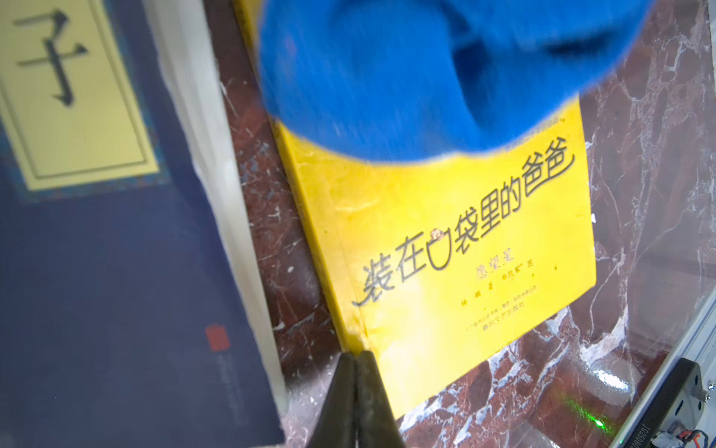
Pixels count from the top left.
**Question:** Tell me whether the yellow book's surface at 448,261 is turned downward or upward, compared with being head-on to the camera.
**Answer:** Down

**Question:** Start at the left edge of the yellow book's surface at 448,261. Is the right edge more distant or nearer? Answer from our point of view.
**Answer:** More distant

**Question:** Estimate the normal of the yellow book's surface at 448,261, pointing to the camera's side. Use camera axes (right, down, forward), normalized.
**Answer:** [0.36, 0.12, -0.93]

